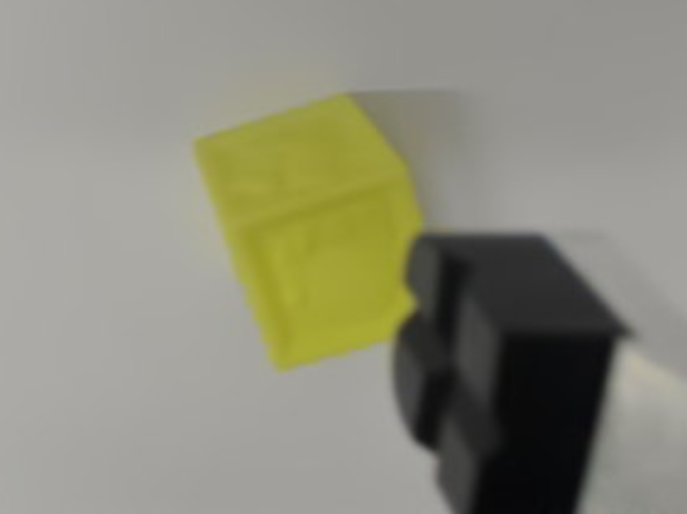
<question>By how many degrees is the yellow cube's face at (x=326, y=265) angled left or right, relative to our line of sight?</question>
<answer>Right by 16 degrees.</answer>
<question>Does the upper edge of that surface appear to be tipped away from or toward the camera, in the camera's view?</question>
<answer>Toward.</answer>
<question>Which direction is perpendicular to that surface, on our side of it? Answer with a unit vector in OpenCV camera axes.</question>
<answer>[0.26, 0.49, -0.83]</answer>
